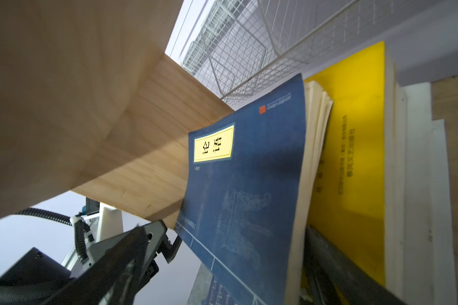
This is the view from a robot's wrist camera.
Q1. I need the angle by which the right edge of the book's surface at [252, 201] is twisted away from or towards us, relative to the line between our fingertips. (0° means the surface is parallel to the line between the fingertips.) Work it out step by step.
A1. Normal (right, down, forward): [-0.83, -0.26, -0.49]
Line between the fingertips: [1.00, 0.00, 0.05]
Result: 59° towards us

